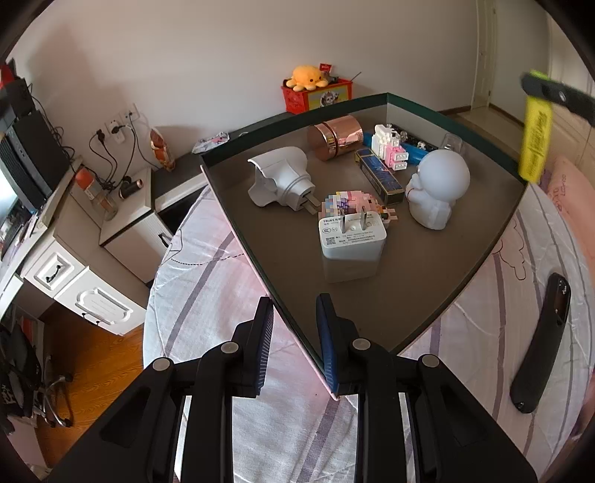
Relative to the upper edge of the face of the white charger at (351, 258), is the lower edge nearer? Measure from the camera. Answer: No.
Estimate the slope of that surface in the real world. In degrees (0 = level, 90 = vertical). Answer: 89°.
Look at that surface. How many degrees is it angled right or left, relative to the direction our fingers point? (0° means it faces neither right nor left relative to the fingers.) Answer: Right by 5°.
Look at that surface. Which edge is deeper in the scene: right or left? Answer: Right.
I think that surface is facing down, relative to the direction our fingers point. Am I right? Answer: Yes.
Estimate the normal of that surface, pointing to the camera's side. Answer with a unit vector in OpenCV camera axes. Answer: (0.09, 0.77, -0.63)
